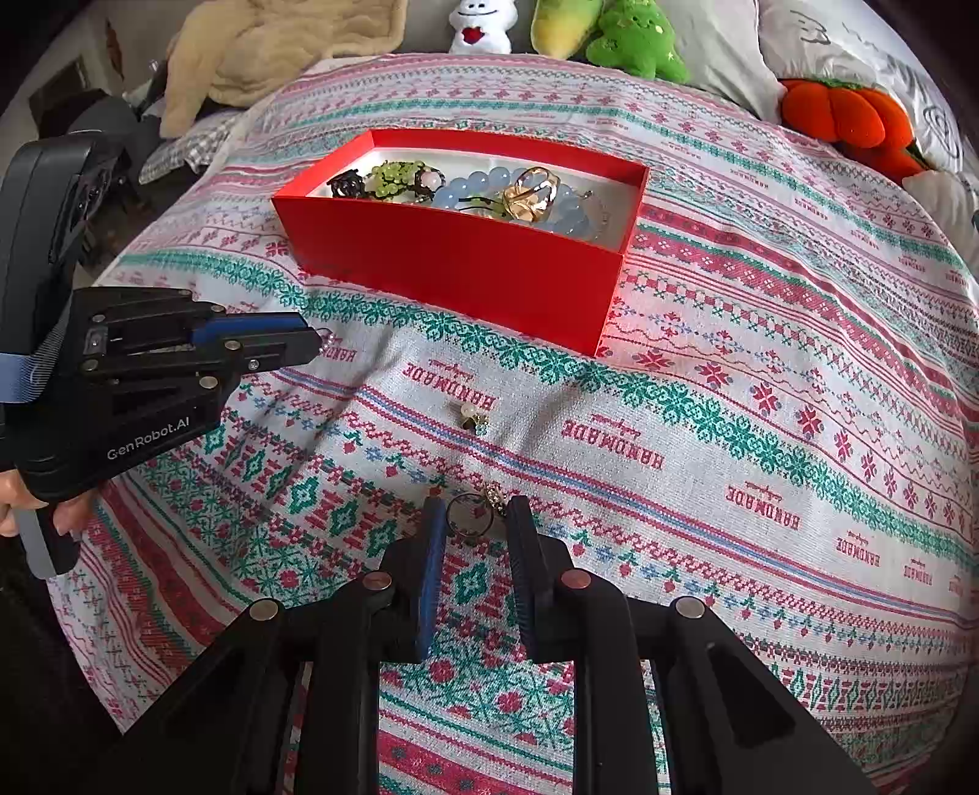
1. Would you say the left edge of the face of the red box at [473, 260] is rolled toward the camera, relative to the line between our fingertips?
No.
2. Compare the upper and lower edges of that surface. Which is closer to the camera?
Upper.
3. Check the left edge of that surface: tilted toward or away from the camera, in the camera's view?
Away.
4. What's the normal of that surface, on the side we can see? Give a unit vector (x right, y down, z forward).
(-0.42, 0.78, -0.46)
